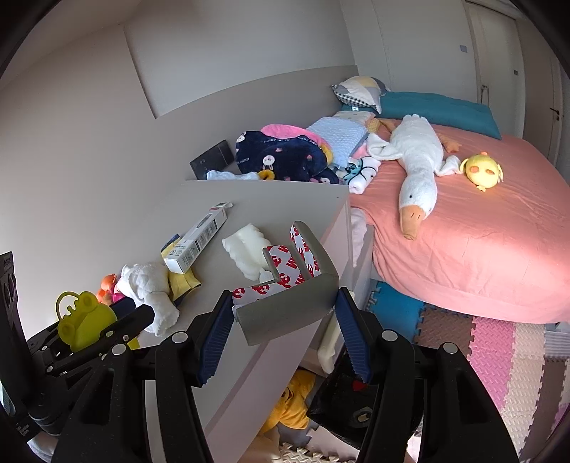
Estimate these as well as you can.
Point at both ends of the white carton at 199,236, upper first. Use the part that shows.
228,202 and 171,271
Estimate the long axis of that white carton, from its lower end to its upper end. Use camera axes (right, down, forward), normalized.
x=0.23, y=-0.57, z=0.79
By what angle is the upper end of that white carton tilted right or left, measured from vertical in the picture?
Right by 40 degrees
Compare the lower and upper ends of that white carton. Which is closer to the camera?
Lower
